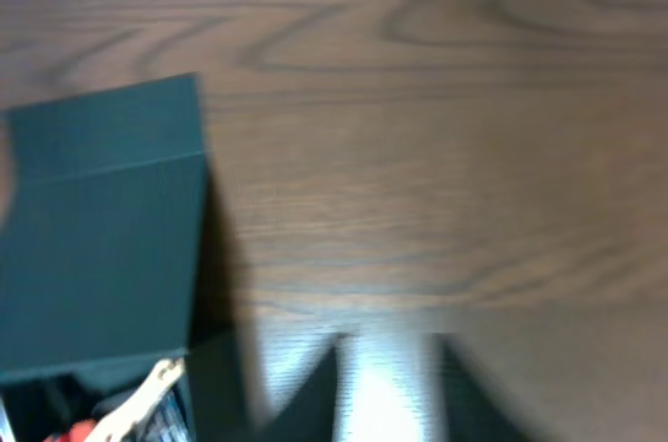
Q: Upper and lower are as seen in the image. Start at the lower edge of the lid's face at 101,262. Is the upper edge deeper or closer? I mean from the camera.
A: deeper
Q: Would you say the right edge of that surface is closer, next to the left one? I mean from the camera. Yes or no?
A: yes
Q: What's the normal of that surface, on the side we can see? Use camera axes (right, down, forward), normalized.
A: [-0.26, -0.44, -0.86]
